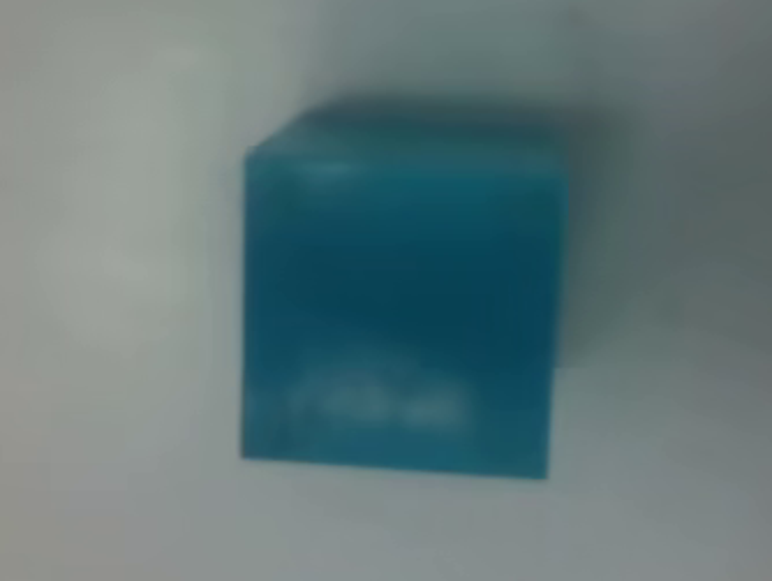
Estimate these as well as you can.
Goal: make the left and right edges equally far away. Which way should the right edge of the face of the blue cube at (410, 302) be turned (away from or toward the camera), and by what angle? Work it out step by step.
Normal (right, down, forward): (-0.06, 0.22, -0.97)
Result: turn it 2° away from the camera
